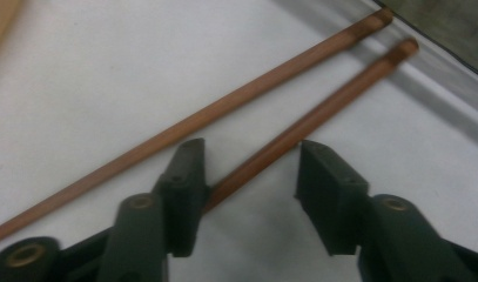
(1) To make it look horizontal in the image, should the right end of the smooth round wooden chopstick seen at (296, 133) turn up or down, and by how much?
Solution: turn it down by 38 degrees
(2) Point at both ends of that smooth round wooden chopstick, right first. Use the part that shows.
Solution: (415, 40) and (200, 207)
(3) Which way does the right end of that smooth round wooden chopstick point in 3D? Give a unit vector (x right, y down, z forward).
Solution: [0.79, -0.61, 0.03]
